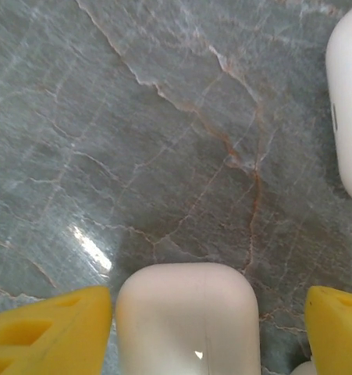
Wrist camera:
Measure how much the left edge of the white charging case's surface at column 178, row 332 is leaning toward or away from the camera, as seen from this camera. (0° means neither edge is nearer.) away by 7 degrees
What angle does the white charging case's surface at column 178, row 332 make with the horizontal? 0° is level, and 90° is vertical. 5 degrees
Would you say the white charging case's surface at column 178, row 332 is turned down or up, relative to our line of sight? down
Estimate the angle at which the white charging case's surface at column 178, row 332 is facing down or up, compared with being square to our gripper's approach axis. up by 22 degrees
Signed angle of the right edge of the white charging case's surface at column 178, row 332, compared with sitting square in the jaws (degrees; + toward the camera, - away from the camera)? 1
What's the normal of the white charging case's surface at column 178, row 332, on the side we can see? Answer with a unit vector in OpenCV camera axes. (-0.12, 0.07, -0.99)
